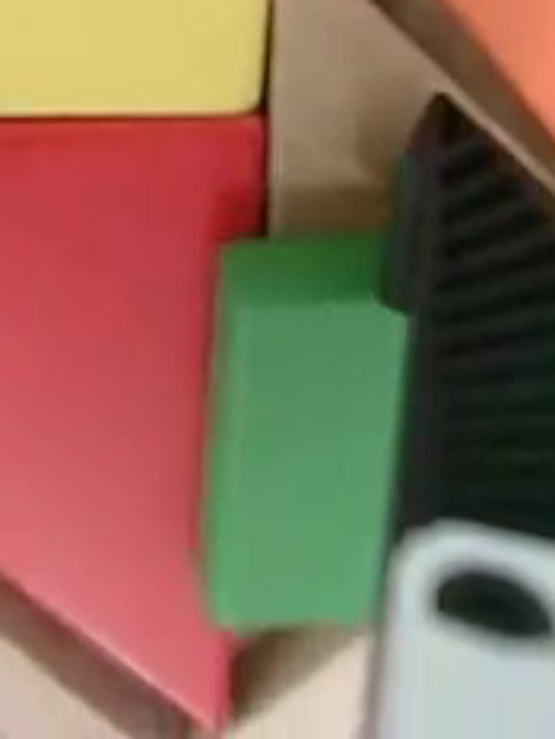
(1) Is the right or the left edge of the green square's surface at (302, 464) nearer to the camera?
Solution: the left edge
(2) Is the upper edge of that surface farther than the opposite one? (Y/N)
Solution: N
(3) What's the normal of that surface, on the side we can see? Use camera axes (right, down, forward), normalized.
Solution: [0.16, 0.57, -0.81]
